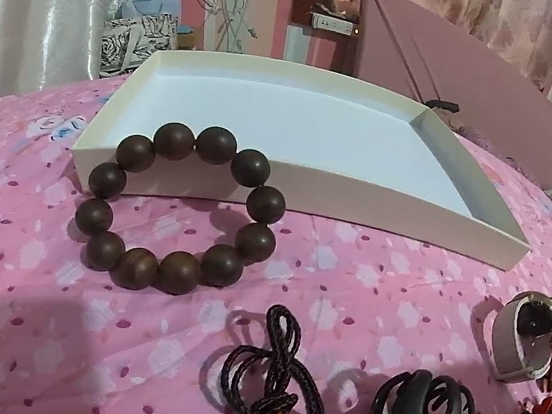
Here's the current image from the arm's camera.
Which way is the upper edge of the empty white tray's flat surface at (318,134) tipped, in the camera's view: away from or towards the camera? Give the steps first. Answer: Normal (right, down, forward): [0.21, -0.73, -0.65]
Result: Away.
